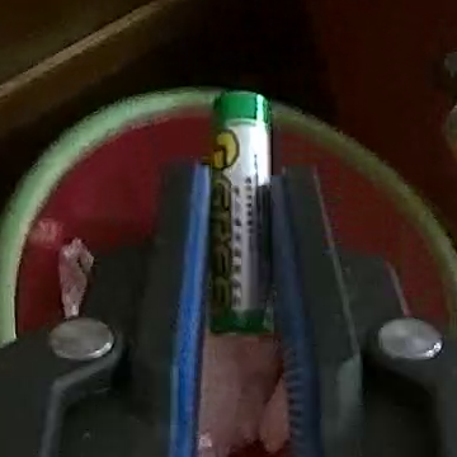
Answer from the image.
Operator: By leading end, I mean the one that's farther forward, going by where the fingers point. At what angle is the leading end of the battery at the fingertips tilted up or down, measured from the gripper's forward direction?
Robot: 30 deg up
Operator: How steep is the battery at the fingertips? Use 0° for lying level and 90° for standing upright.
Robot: 7 deg
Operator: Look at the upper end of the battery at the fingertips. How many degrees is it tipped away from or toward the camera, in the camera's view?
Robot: 29 deg away from the camera
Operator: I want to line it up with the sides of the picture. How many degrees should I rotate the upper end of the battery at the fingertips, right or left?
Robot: Turn it 1 deg left
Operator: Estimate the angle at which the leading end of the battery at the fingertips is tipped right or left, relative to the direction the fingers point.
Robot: 1 deg right
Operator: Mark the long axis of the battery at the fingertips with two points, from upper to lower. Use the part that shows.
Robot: <240, 90> and <237, 333>
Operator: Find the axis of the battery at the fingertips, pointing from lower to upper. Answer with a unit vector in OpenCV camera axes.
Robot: [0.02, -0.89, 0.45]
